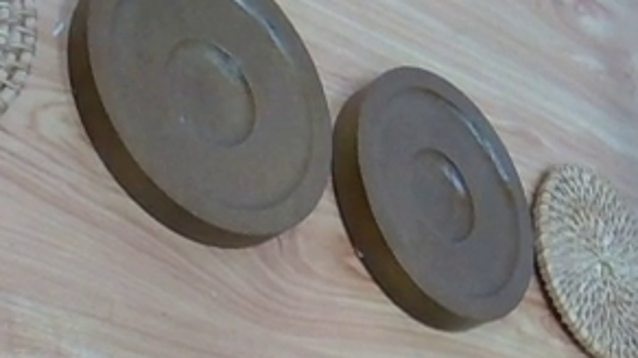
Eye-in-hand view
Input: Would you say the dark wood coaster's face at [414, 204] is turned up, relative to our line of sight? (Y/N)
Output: Y
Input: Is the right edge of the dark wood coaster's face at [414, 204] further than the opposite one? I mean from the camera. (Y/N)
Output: Y
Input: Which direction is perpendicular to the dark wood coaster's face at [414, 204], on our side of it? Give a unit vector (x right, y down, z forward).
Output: (0.73, -0.42, -0.54)
